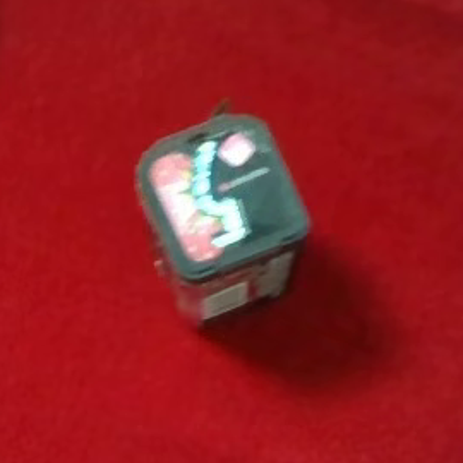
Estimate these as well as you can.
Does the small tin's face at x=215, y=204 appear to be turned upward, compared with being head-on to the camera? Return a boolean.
True

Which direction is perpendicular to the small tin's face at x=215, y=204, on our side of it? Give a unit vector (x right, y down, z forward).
[0.01, -0.29, -0.96]

